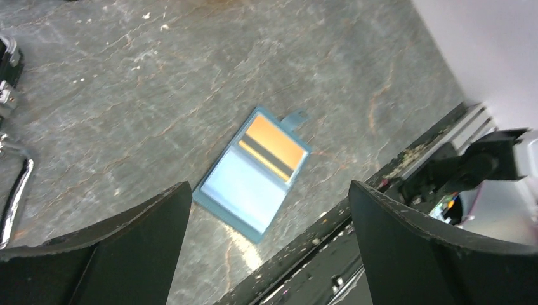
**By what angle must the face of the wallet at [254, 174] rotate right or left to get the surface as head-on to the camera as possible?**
turn it 22 deg left

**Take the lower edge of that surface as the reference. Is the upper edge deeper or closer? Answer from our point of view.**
deeper

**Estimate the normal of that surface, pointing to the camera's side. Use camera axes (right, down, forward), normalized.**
x=0.42, y=-0.26, z=-0.87

